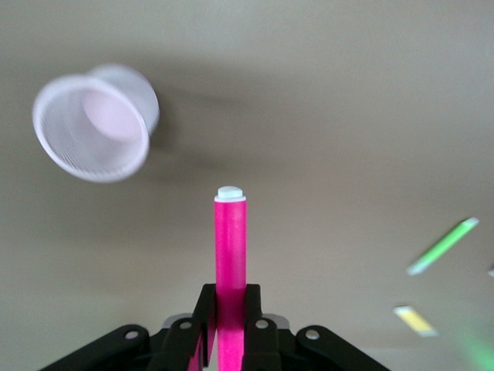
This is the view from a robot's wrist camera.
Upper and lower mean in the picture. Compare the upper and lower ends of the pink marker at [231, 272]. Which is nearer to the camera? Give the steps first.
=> Ends: lower [230, 370]; upper [232, 186]
Axis, upper to lower (right, down, forward): [-0.02, 0.99, 0.16]
Result: The upper end
